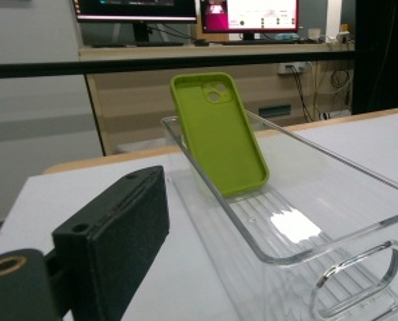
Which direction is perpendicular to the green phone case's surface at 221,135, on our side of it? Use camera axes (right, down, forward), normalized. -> x=0.09, y=-0.43, z=-0.90
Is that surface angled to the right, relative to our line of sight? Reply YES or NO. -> YES
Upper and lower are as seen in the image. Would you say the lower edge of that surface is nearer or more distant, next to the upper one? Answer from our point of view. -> nearer
